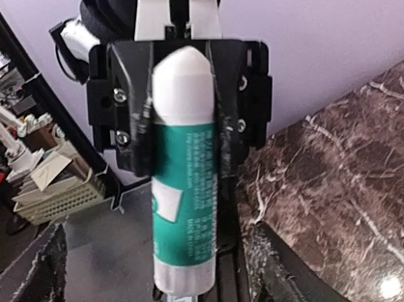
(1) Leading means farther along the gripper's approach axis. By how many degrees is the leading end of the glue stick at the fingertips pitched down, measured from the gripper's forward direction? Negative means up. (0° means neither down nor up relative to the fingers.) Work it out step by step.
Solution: Ends: upper column 182, row 47; lower column 184, row 295
Axis, lower to upper (right, down, forward): [-0.01, -0.97, -0.22]
Fingers: [-0.11, -0.63, 0.77]
Result: -64
